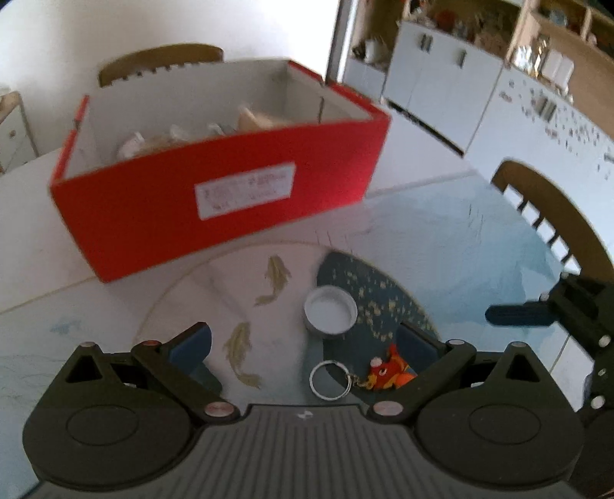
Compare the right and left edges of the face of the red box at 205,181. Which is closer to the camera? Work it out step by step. Normal (right, down, forward): (0.48, 0.74, -0.46)
Result: the left edge
